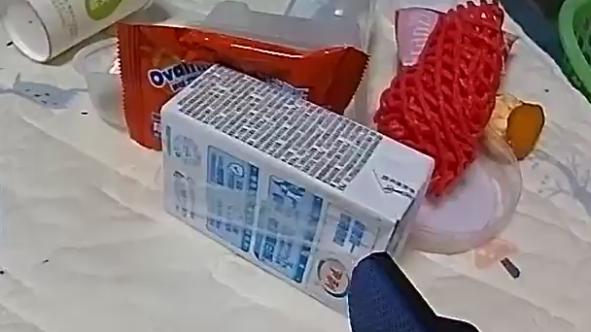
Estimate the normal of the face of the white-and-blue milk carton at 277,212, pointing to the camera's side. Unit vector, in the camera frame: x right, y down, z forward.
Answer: x=-0.49, y=0.55, z=-0.68
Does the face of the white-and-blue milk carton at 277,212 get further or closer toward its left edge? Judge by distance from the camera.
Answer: Further
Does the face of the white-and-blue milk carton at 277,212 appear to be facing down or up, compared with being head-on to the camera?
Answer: Down
